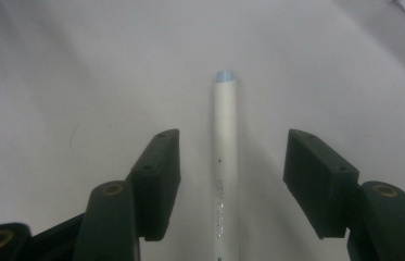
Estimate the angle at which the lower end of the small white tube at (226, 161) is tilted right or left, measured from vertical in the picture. Right by 1 deg
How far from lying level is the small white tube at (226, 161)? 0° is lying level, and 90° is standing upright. 4 deg
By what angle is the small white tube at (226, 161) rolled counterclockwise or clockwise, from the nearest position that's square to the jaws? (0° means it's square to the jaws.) Counterclockwise by 1 deg
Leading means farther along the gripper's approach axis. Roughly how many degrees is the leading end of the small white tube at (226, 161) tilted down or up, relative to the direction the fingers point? Up by 64 deg
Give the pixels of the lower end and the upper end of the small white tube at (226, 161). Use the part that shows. (227, 260) and (224, 71)
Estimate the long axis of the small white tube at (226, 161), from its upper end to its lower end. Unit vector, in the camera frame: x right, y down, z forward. x=0.00, y=0.99, z=-0.14
